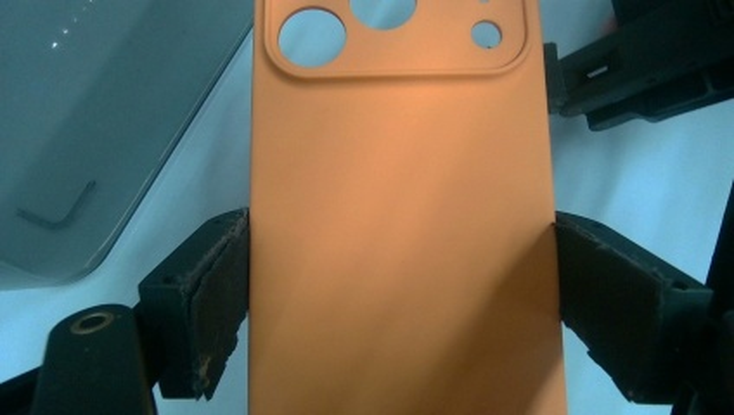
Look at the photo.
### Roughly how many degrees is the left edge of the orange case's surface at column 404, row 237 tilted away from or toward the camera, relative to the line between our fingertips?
0 degrees

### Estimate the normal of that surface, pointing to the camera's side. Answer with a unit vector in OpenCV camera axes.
[0.00, -0.05, -1.00]

